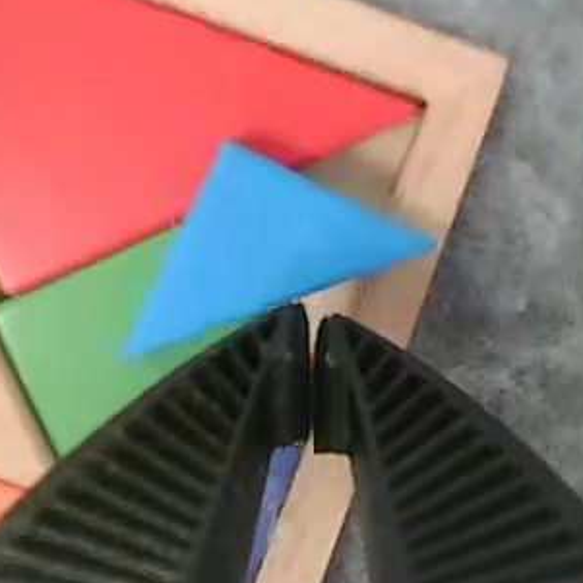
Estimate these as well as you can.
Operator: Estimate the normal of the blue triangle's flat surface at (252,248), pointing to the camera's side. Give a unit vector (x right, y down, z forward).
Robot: x=-0.22, y=0.17, z=-0.96
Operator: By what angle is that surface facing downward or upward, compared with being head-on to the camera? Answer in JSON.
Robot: {"direction": "down", "degrees": 8}
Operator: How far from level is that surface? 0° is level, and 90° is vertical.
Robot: 12°
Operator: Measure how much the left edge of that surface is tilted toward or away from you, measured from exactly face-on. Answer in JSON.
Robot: {"direction": "away", "degrees": 15}
